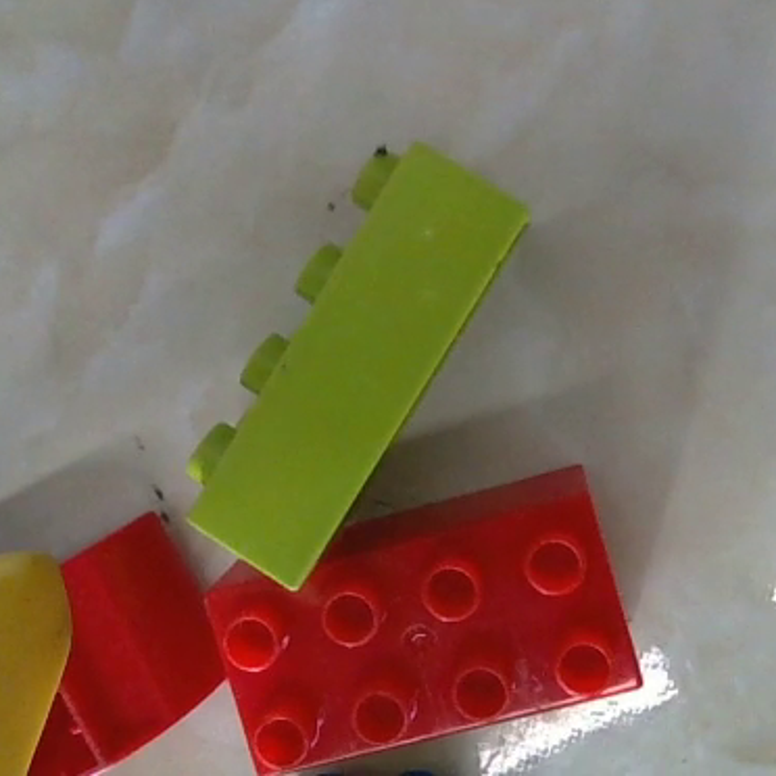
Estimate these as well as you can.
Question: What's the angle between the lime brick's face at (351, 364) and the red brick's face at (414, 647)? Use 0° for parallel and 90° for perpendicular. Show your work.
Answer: Normal (right, down, forward): (-0.17, 0.15, -0.97)
Other normal: (-0.16, 0.13, -0.98)
Result: 1 deg

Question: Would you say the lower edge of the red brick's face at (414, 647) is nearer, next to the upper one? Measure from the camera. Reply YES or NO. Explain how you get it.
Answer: Normal (right, down, forward): (-0.16, 0.13, -0.98)
Result: NO

